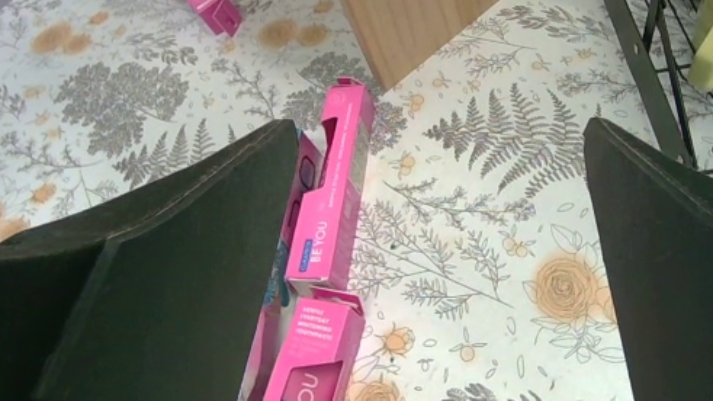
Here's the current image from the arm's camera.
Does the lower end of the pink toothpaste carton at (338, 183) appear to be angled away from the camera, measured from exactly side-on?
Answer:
No.
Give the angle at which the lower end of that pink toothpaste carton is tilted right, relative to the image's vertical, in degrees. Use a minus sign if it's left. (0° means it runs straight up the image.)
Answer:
-10
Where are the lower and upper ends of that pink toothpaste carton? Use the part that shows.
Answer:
(318, 296) and (356, 79)
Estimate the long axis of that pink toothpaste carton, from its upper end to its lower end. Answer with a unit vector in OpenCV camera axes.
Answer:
x=-0.13, y=0.91, z=-0.39
